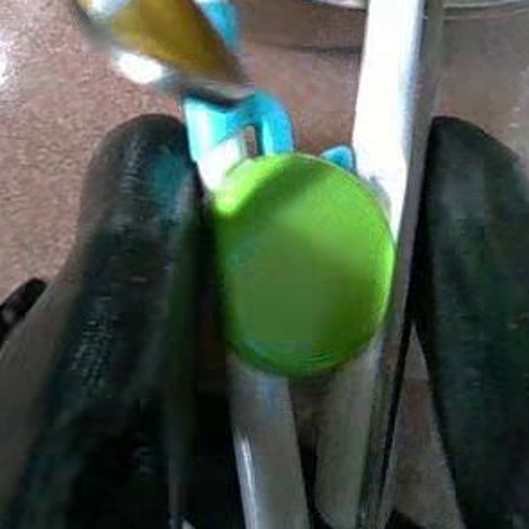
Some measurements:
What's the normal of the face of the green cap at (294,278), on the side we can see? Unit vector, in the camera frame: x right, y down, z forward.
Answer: [0.04, 0.03, -1.00]
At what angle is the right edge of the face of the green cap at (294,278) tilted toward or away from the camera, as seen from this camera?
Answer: Away from the camera by 5°.
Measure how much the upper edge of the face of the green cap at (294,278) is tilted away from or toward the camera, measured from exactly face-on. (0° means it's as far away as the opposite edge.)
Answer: Toward the camera by 3°.
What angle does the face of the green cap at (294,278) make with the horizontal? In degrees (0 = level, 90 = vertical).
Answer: 34°.
